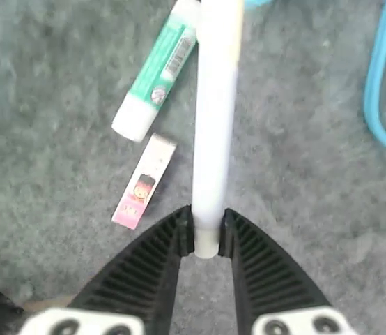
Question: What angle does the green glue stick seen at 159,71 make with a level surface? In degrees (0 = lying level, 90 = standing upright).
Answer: 5°

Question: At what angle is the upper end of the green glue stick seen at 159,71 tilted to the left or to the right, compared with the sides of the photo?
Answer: right by 28°

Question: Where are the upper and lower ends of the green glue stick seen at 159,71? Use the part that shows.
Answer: 196,0 and 125,137

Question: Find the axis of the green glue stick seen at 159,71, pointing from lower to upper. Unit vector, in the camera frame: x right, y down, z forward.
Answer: [0.48, -0.87, -0.15]

